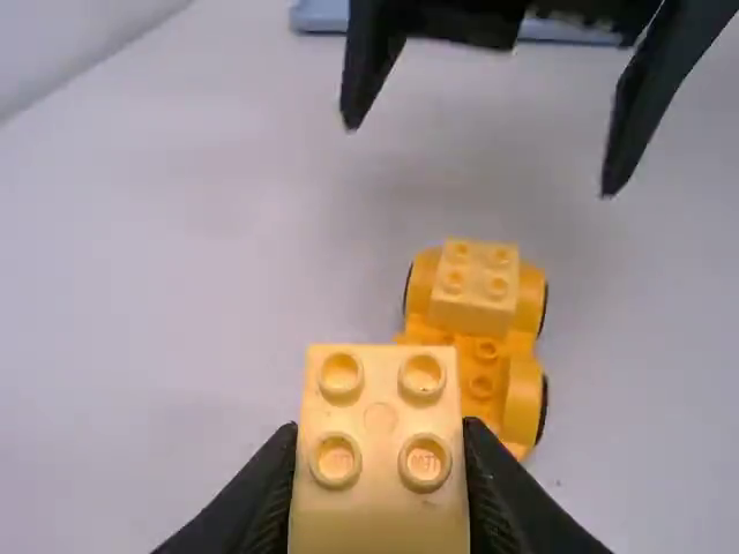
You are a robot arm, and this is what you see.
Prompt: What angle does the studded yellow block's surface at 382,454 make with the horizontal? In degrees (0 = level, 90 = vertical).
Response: 12°

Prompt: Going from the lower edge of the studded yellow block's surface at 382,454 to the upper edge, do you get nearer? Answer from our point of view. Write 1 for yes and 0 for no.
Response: 0

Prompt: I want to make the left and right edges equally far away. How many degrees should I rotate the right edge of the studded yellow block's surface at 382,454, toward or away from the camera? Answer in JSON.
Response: {"turn": "away", "degrees": 1}

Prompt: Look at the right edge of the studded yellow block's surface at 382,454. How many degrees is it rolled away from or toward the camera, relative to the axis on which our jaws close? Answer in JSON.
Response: {"direction": "toward", "degrees": 1}

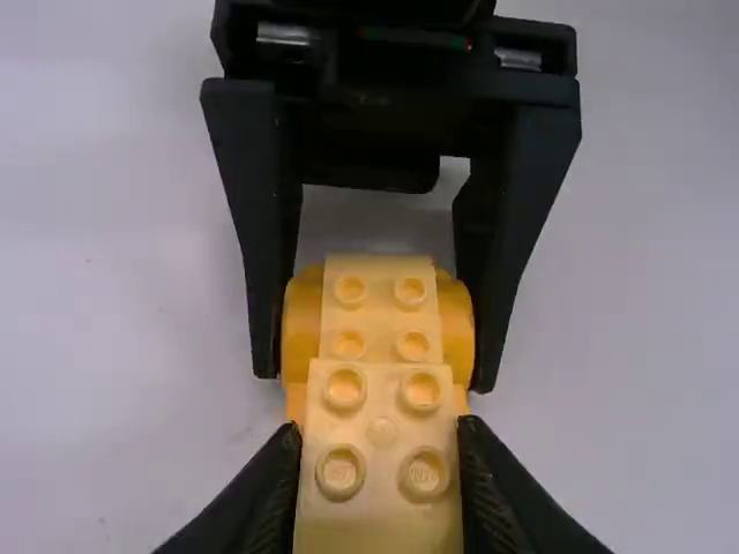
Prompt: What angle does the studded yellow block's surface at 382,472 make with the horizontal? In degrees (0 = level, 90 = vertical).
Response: 3°

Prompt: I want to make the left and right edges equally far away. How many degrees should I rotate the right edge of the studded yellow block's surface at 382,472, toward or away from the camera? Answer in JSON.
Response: {"turn": "toward", "degrees": 6}

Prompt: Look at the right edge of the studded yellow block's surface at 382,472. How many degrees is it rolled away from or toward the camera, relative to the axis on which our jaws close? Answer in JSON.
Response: {"direction": "away", "degrees": 6}

